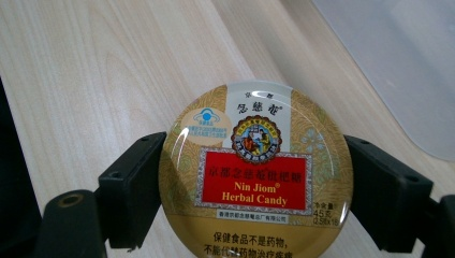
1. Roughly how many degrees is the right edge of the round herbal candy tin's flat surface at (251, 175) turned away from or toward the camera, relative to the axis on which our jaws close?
toward by 4 degrees
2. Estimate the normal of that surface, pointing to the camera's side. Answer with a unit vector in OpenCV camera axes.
(-0.06, -0.18, -0.98)
